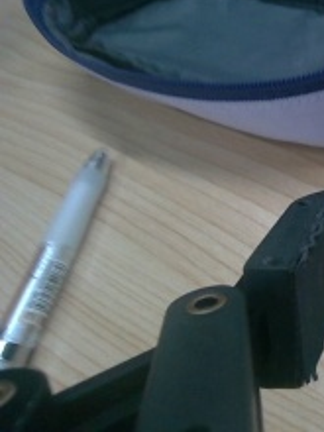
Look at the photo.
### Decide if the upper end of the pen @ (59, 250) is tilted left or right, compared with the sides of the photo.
Right.

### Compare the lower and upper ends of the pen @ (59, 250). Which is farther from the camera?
The upper end.

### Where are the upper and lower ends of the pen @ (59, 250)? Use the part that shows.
(103, 150) and (6, 368)

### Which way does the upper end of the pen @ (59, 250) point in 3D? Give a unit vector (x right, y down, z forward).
x=0.19, y=-0.83, z=0.53

